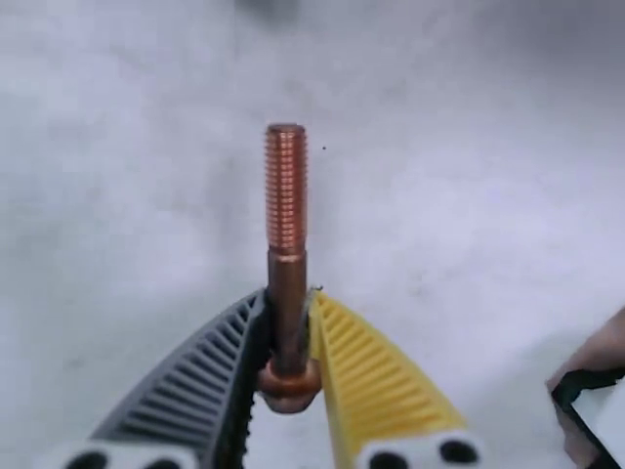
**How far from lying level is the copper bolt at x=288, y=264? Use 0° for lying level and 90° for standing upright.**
6 degrees

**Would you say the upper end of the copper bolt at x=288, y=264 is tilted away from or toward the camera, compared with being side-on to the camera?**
Toward

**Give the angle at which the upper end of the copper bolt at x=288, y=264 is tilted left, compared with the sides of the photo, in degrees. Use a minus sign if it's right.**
2

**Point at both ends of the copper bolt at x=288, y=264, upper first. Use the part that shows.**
x=283, y=124 and x=293, y=412

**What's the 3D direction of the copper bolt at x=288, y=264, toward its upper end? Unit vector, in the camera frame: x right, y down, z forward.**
[-0.01, -0.93, -0.37]

